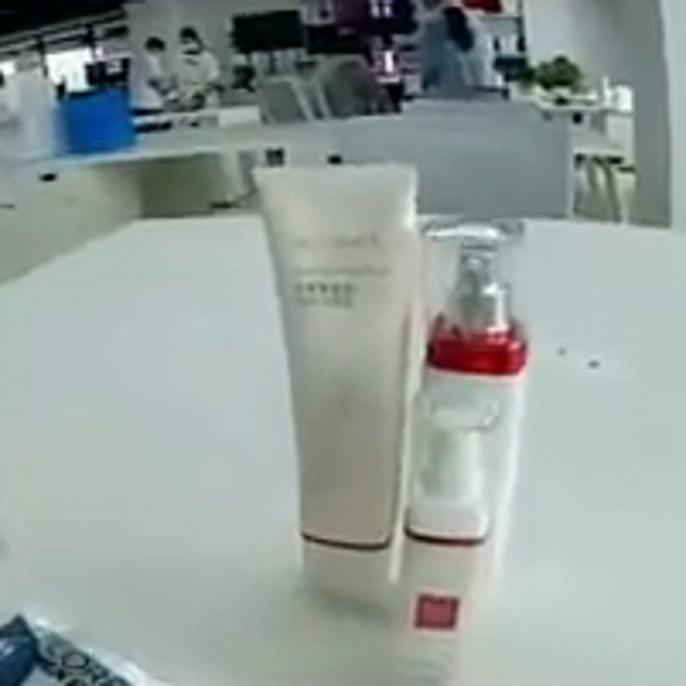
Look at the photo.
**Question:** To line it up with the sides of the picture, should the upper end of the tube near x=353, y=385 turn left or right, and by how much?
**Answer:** turn it 1 deg right

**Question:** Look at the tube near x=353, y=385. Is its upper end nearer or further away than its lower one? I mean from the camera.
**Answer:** nearer

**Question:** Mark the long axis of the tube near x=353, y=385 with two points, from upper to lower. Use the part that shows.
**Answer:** x=341, y=166 and x=347, y=605

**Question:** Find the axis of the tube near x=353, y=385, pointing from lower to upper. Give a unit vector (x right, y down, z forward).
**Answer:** [-0.03, -0.96, -0.28]

